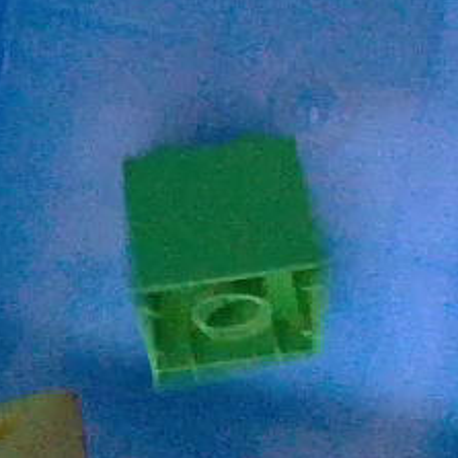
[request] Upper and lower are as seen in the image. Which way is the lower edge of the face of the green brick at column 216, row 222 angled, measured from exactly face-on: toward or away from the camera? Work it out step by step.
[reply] Normal (right, down, forward): x=-0.05, y=-0.67, z=-0.74
Result: Toward the camera
